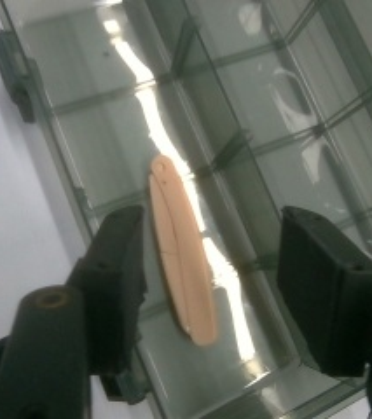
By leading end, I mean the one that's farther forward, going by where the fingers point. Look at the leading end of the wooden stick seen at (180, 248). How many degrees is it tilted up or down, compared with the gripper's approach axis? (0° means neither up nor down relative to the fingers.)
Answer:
64 deg up
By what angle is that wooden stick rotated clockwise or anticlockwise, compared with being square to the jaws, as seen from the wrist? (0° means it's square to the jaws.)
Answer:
15 deg anticlockwise
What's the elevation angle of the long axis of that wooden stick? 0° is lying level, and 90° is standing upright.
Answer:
1 deg
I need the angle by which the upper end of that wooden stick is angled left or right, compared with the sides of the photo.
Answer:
14 deg left
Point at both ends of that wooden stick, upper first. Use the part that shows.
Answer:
(157, 154) and (204, 345)
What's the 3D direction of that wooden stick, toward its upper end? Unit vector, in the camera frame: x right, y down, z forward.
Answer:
(-0.24, -0.96, 0.13)
